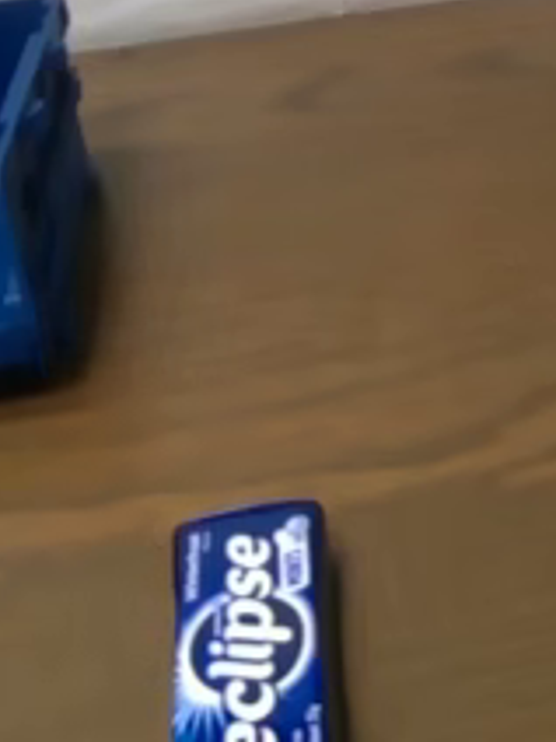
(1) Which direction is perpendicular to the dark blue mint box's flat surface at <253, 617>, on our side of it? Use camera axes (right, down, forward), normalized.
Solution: x=-0.13, y=-0.73, z=-0.67
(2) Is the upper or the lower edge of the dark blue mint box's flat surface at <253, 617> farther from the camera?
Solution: Upper
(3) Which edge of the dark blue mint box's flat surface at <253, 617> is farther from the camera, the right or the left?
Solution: Left
